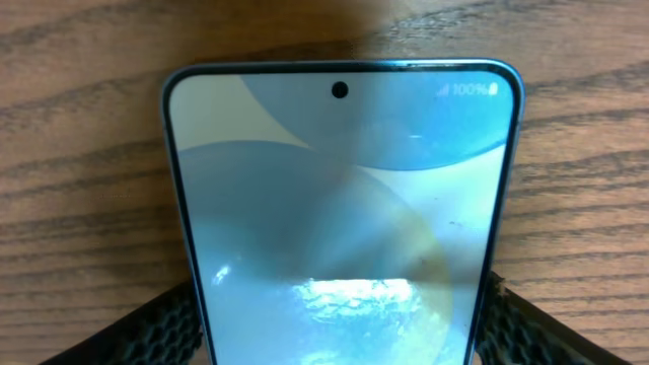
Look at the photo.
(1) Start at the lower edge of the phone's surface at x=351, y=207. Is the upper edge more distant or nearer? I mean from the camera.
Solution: Nearer
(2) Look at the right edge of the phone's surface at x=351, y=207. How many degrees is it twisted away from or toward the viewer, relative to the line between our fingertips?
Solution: Toward by 1°
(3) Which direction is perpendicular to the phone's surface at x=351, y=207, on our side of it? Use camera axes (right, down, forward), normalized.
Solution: [-0.02, 0.35, -0.94]
